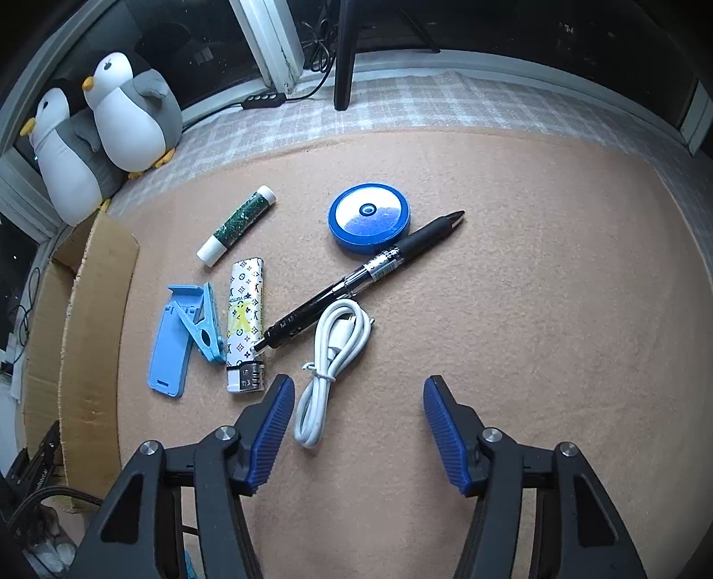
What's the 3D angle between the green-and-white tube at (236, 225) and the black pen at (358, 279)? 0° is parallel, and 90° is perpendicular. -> 15°.
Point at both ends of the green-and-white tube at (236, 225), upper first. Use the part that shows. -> (271, 190) and (202, 261)
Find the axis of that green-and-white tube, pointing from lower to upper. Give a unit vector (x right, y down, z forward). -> [0.65, -0.73, 0.20]
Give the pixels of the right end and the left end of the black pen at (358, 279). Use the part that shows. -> (465, 213) and (253, 349)
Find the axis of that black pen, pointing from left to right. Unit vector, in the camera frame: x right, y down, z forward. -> [0.83, -0.54, 0.15]
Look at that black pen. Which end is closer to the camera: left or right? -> The left end.
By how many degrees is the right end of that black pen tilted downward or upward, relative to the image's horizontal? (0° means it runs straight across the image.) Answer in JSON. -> {"direction": "up", "degrees": 33}
